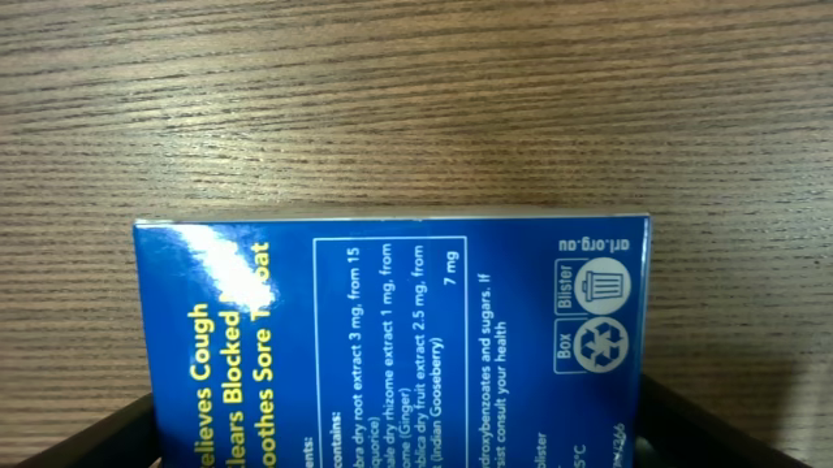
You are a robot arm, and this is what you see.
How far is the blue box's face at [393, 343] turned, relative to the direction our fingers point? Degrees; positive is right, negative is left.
0

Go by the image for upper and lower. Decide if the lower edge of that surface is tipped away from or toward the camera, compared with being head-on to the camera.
Away from the camera

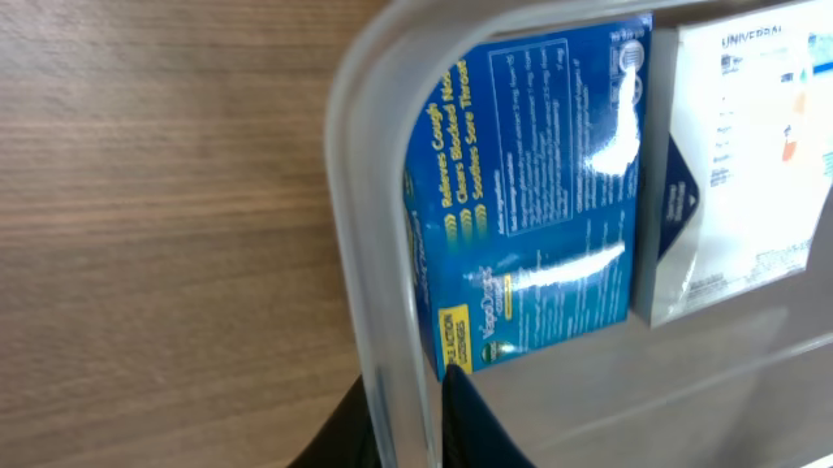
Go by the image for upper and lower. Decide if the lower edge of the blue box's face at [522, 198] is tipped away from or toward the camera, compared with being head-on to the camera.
Away from the camera

